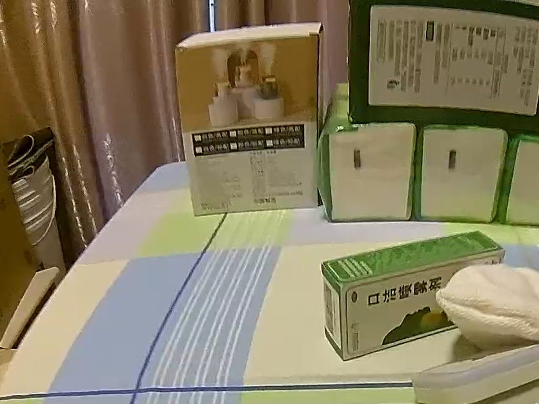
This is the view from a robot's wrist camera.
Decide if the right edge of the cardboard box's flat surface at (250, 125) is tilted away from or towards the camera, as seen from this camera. Towards the camera.
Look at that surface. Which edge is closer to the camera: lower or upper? The upper edge.
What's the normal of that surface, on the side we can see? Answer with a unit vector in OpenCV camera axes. (-0.12, 0.38, -0.92)
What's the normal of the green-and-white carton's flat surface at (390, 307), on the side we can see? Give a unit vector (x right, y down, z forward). (0.23, 0.31, -0.92)
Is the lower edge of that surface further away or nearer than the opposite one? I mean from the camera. Further away.
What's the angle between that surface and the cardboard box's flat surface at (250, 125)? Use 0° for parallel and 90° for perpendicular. 21°.
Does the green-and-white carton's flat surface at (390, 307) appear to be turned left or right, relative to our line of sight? Right.
